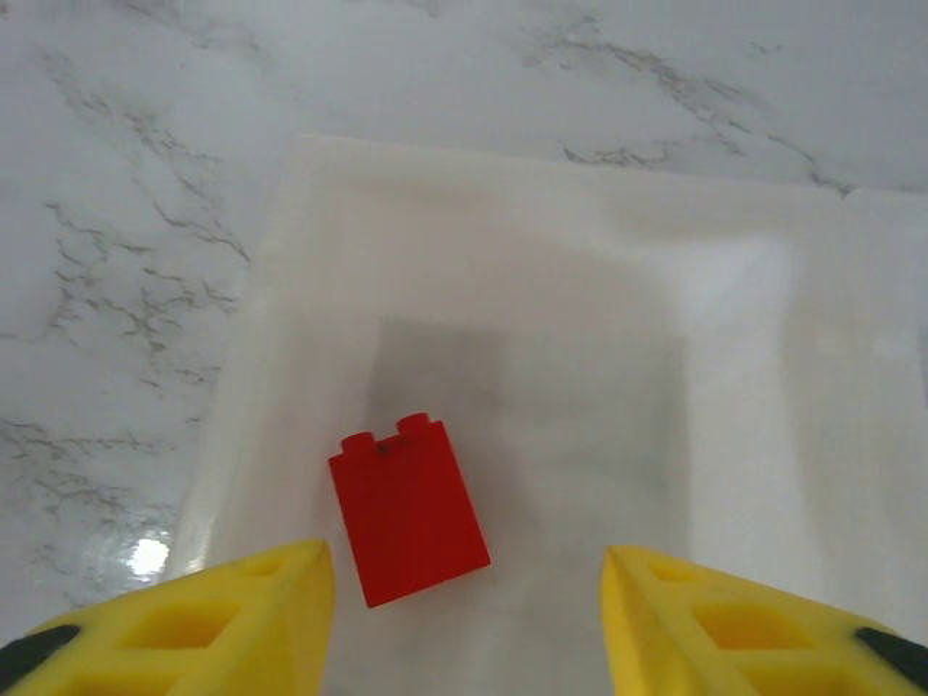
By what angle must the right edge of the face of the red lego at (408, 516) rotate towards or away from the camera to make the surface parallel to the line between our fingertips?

Turn it towards the camera by 1°

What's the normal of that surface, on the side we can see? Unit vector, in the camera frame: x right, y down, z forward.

(0.00, -0.38, -0.92)

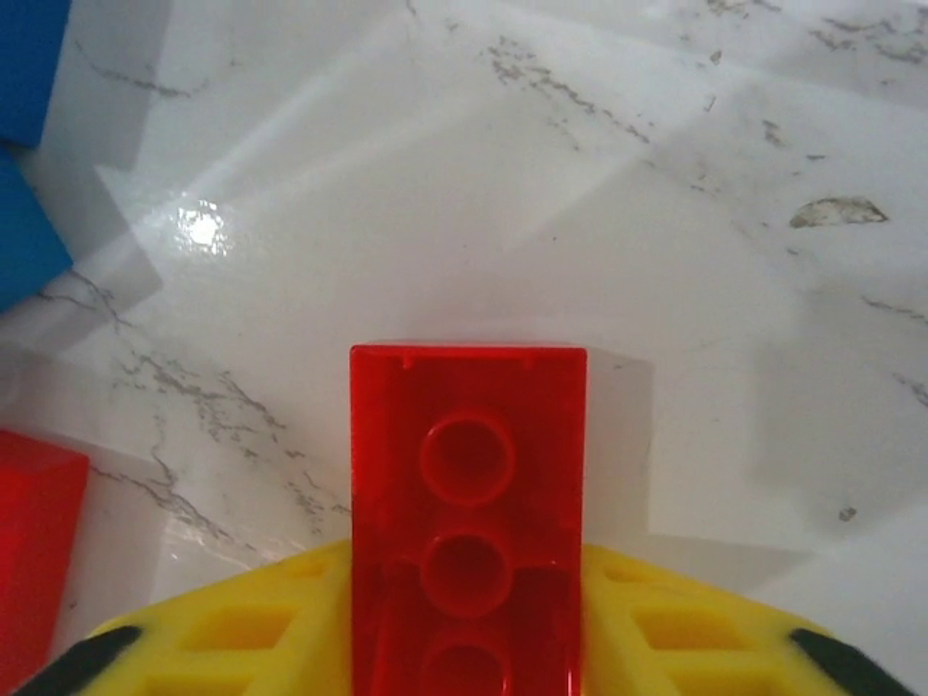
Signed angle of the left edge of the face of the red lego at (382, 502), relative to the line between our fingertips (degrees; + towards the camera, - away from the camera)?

0

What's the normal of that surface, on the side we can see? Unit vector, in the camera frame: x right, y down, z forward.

(-0.01, 0.05, -1.00)

